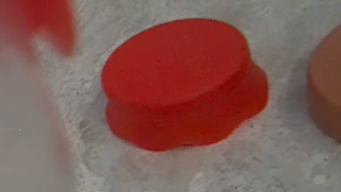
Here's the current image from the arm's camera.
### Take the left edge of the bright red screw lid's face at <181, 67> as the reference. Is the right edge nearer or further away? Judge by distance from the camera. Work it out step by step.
Normal (right, down, forward): (-0.26, -0.68, -0.69)
Result: Nearer

